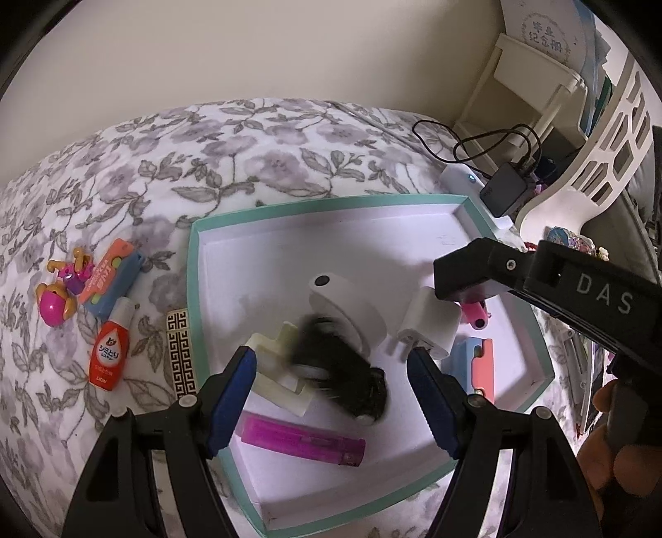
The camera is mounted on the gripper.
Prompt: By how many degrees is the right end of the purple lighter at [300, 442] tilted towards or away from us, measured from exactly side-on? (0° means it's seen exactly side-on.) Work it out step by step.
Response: Ends: right [364, 454]; left [239, 424]
Axis, left to right (right, down, forward): (0.96, 0.27, 0.02)
Result: away by 5 deg

